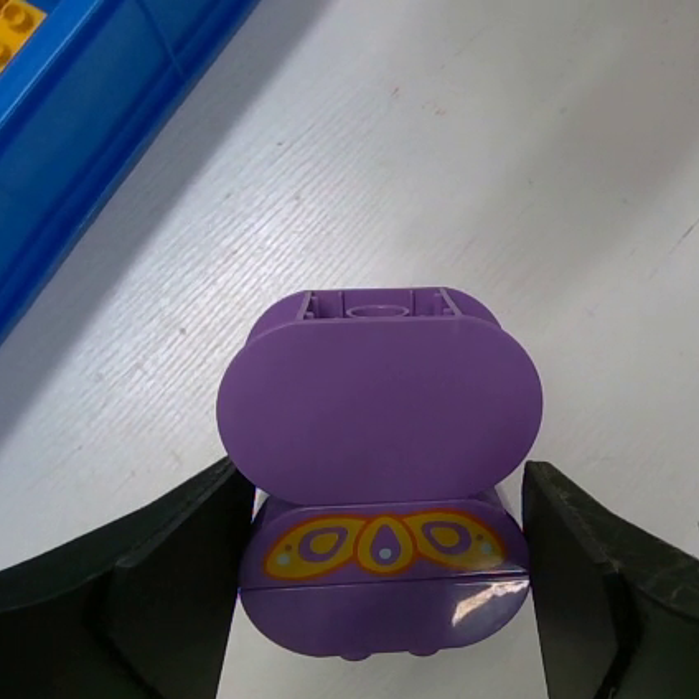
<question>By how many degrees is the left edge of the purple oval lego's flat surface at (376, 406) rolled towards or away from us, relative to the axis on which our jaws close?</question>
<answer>Towards us by 5°</answer>
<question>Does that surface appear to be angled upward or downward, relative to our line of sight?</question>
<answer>Downward</answer>
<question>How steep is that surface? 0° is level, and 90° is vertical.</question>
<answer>21°</answer>
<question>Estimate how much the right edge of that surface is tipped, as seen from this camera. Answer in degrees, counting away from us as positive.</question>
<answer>2</answer>
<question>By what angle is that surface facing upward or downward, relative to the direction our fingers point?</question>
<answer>Upward by 30°</answer>
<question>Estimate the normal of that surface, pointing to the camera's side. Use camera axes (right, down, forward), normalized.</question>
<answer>x=0.00, y=0.27, z=-0.96</answer>
